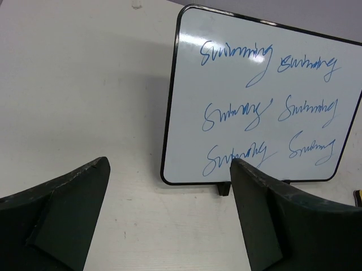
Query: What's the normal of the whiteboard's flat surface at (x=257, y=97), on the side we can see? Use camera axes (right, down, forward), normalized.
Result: (0.29, 0.29, -0.91)
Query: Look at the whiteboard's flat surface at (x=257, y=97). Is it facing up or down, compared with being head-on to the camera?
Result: down
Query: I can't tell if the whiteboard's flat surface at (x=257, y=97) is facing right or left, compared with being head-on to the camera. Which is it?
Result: right
